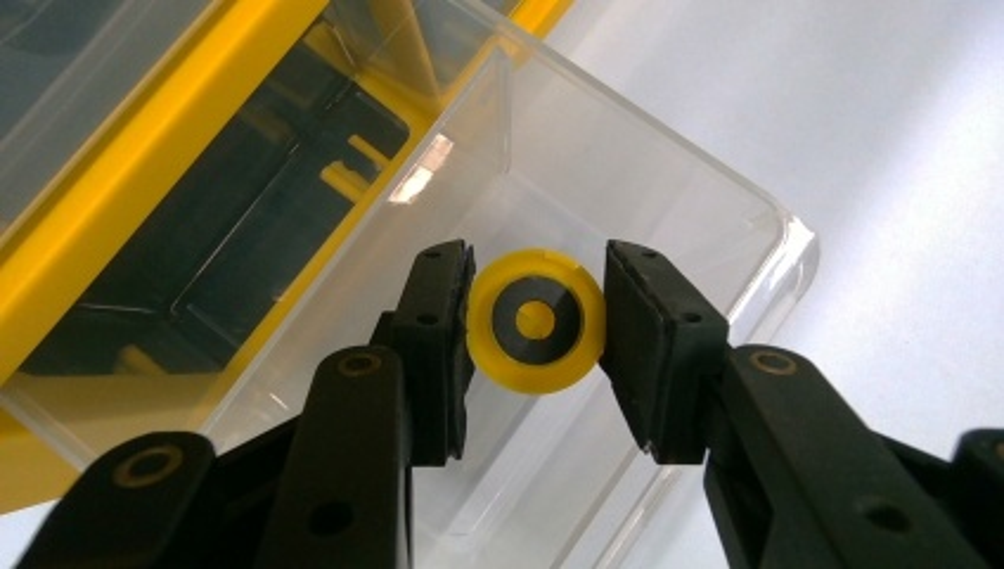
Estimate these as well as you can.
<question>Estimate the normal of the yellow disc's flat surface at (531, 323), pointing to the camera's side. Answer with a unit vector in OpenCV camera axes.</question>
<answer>x=-0.01, y=-0.01, z=-1.00</answer>
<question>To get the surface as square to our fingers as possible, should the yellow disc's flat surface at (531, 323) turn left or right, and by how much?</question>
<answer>turn it right by 1°</answer>
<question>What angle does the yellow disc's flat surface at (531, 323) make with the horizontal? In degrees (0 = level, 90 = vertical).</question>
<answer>8°</answer>
